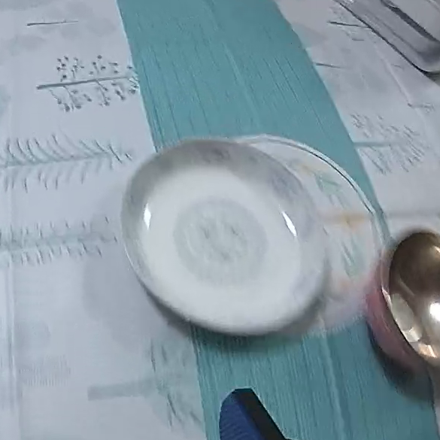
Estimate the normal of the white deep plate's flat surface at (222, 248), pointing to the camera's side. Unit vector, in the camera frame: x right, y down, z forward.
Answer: x=0.27, y=-0.48, z=-0.84
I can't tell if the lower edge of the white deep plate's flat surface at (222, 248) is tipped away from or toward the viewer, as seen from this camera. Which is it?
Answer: toward
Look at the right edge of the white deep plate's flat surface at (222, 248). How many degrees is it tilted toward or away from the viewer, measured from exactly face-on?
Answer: away by 18 degrees
